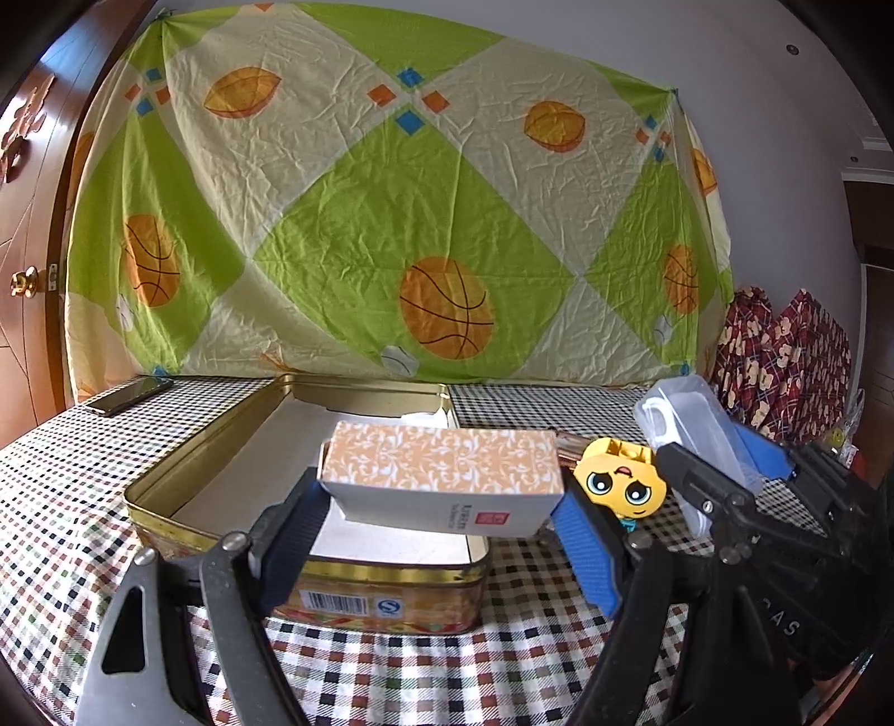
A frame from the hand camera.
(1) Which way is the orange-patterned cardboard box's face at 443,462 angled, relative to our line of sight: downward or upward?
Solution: Up
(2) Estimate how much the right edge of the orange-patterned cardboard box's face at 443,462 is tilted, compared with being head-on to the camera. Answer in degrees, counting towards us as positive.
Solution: -2
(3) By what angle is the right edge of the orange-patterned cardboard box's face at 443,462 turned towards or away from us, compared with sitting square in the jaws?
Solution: 0°
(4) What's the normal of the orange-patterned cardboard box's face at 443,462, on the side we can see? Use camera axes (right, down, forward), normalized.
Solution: [0.04, -0.75, -0.66]
